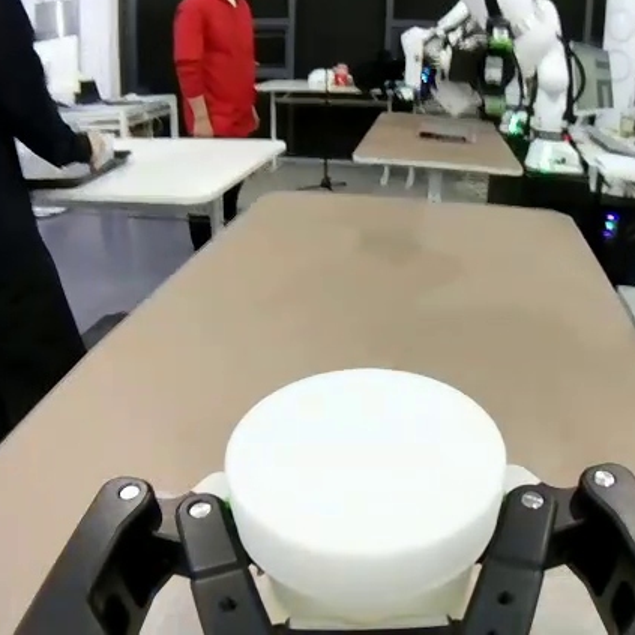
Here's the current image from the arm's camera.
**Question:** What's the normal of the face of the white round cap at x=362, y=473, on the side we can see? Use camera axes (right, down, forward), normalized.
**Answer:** [-0.09, -0.85, -0.52]

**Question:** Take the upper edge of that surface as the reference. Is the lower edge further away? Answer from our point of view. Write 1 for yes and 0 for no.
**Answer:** 0

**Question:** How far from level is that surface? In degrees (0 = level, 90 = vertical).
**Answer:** 5 degrees

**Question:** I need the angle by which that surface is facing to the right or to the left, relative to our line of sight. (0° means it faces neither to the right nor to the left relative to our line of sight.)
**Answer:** left by 4 degrees

